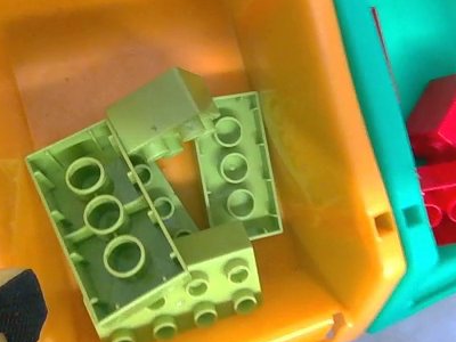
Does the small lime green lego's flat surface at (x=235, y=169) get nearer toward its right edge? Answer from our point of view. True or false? False.
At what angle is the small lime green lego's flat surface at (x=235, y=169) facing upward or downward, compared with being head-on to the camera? 0°.
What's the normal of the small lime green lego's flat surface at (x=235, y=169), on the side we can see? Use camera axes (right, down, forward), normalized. (0.22, 0.00, -0.97)
